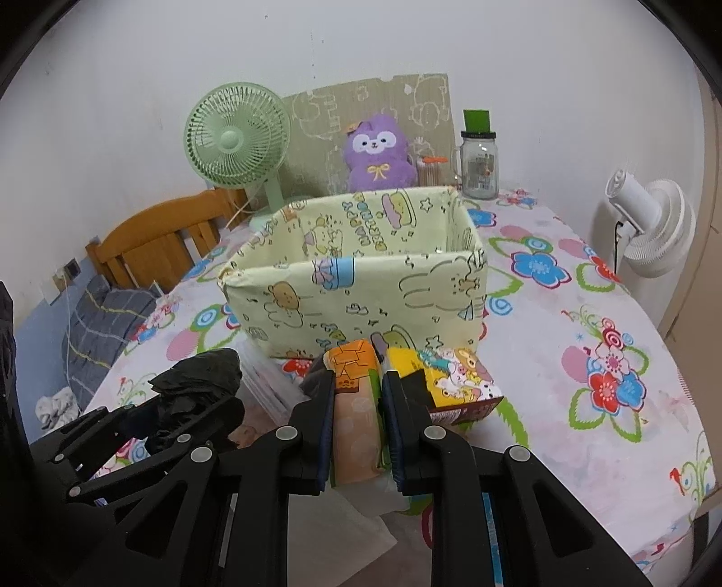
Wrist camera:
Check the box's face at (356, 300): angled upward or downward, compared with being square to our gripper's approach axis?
downward
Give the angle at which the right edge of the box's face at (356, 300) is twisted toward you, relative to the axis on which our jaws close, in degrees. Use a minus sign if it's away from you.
8
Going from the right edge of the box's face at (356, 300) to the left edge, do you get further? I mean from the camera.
yes
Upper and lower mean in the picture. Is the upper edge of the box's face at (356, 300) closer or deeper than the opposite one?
closer
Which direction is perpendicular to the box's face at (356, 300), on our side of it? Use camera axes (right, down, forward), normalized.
x=-0.13, y=0.62, z=-0.77
